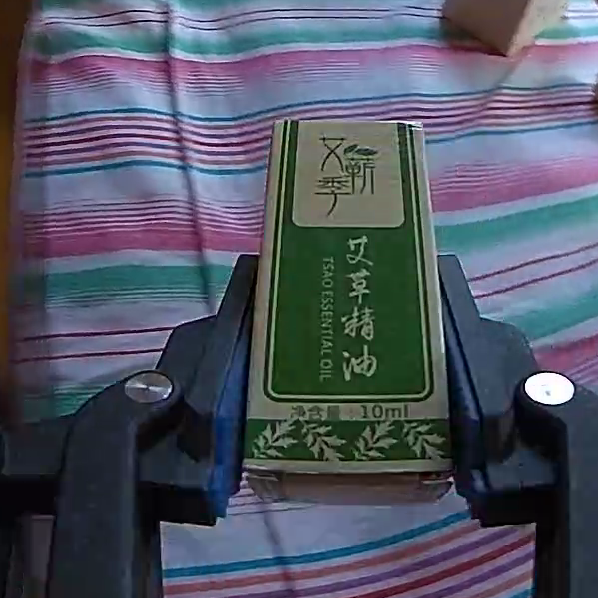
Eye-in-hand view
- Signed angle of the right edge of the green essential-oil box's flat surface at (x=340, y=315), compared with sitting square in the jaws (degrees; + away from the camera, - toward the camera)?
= -2
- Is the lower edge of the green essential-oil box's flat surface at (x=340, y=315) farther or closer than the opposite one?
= Closer.
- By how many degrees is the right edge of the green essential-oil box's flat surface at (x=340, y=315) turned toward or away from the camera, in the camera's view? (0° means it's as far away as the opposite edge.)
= 2° toward the camera.
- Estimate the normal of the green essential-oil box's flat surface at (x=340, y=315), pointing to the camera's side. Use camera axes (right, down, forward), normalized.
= [-0.08, -0.48, -0.87]
